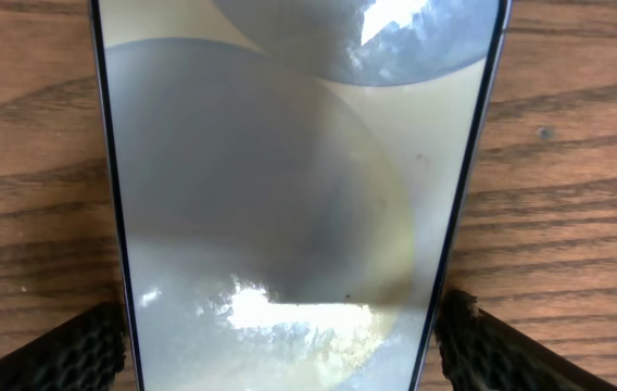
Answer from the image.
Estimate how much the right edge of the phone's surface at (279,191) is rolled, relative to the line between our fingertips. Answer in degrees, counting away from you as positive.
0

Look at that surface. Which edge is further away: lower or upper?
the lower edge

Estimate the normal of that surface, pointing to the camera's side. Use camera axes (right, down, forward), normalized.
x=0.10, y=0.33, z=-0.94

